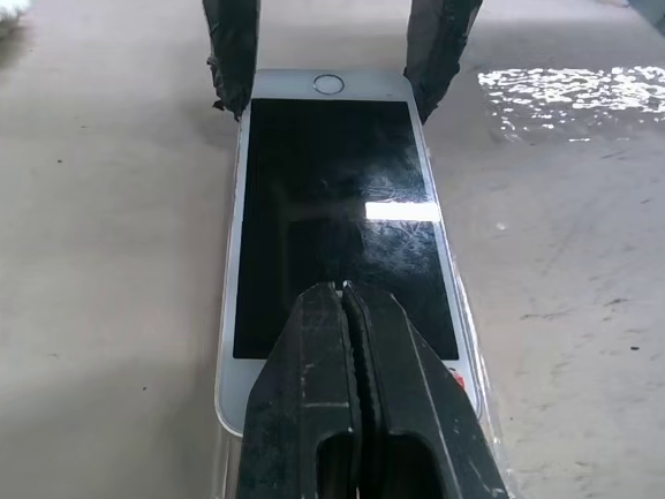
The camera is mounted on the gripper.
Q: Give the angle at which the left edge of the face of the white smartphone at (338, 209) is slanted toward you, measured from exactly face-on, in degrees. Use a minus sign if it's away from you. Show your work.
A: Normal (right, down, forward): (0.09, -0.56, -0.83)
Result: 7
